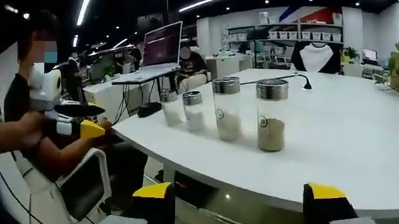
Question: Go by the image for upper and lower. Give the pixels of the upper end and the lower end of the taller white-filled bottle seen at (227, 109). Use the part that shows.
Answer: (225, 76) and (229, 141)

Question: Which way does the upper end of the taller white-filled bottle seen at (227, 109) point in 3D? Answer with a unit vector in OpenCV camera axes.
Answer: (-0.12, -0.94, -0.32)

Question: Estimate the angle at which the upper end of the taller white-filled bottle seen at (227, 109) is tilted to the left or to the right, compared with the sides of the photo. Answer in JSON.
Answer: {"direction": "left", "degrees": 4}

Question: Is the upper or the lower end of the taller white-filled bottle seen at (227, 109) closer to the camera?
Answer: upper

